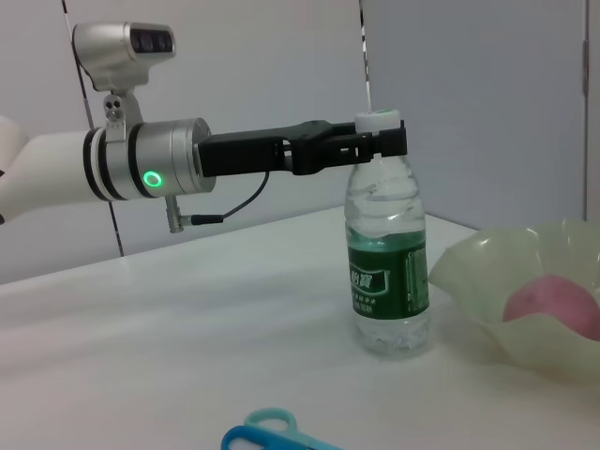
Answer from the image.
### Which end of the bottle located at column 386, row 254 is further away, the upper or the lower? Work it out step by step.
Ends: lower column 396, row 355; upper column 377, row 155
Axis, upper to lower (right, down, forward): x=0.12, y=0.97, z=0.21
Result: Lower.

